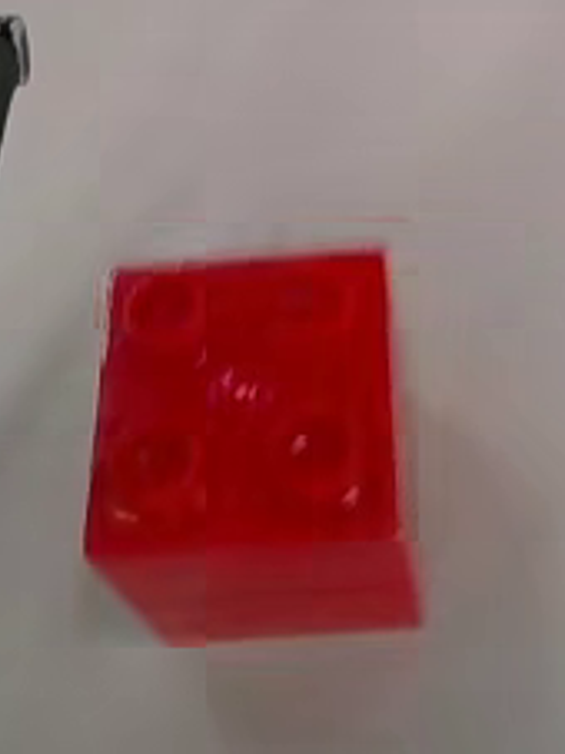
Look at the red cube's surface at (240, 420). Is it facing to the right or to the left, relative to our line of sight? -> To the left
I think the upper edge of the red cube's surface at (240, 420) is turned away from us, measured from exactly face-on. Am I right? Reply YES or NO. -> YES
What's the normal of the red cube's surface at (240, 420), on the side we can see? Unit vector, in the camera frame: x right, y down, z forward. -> (-0.18, -0.40, -0.90)
